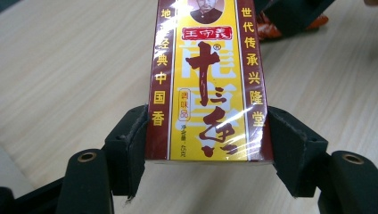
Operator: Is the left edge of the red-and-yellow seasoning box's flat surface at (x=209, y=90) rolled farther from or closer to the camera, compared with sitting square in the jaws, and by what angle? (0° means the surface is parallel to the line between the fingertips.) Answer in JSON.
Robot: {"direction": "farther", "degrees": 2}
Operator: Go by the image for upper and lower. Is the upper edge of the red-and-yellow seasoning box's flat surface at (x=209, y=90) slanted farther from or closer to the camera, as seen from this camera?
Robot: Farther.
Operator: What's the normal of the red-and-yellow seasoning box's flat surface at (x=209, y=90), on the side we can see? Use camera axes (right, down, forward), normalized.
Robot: x=-0.04, y=-0.31, z=-0.95
